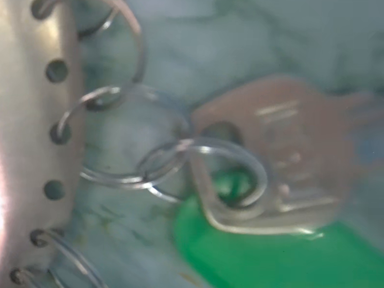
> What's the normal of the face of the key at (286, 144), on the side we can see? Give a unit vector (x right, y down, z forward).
(0.20, 0.17, -0.97)
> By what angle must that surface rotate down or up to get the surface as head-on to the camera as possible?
Turn it up by 11 degrees.
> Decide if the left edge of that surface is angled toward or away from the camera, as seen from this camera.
Toward the camera.
